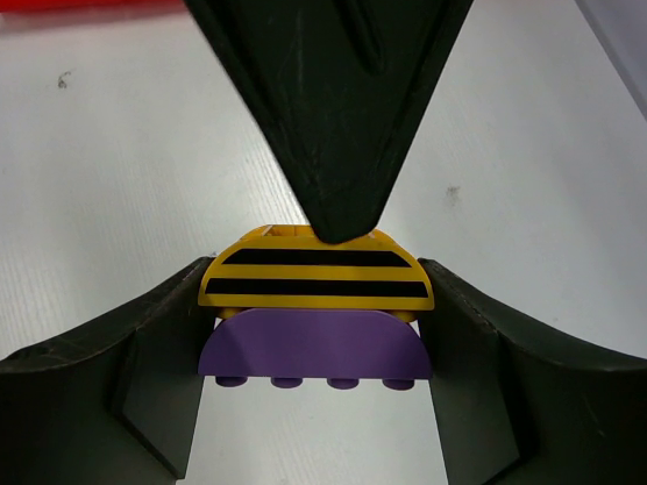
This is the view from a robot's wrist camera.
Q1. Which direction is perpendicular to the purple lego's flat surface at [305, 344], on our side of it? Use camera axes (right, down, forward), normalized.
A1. [-0.01, 0.20, -0.98]

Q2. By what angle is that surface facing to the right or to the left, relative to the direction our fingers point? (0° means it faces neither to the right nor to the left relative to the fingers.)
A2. to the left by 1 degree

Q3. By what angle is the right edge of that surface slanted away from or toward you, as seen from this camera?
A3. toward me by 3 degrees

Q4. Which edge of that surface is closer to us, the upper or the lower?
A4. the upper edge

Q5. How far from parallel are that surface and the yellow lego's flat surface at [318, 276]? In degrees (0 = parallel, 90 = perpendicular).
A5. 13 degrees

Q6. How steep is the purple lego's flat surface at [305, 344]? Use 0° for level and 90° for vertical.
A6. 28 degrees

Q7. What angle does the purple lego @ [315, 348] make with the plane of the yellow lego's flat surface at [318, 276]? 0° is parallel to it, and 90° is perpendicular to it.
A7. 1 degree

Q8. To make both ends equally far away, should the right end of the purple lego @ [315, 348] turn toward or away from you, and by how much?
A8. turn it away from me by 3 degrees

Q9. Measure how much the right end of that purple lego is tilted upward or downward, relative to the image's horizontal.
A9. downward by 1 degree

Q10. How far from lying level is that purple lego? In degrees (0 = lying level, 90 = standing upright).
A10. 13 degrees

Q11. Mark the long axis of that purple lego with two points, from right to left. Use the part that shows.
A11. [430, 349] and [200, 346]

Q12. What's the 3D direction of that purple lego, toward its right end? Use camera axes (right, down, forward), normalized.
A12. [1.00, 0.00, -0.03]

